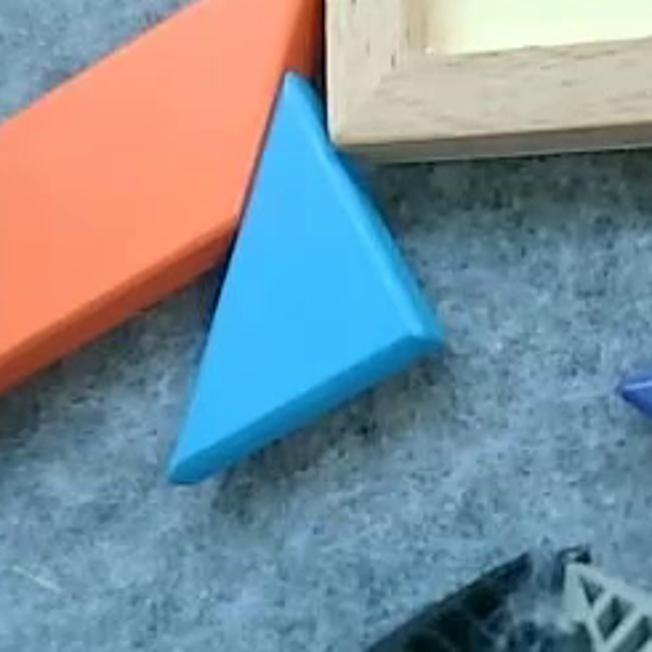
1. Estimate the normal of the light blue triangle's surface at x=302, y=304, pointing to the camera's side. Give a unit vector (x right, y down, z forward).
(-0.39, -0.13, -0.91)
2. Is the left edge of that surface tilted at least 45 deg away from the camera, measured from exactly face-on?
No.
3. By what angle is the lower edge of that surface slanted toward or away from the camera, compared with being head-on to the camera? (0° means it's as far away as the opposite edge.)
9 deg toward the camera.
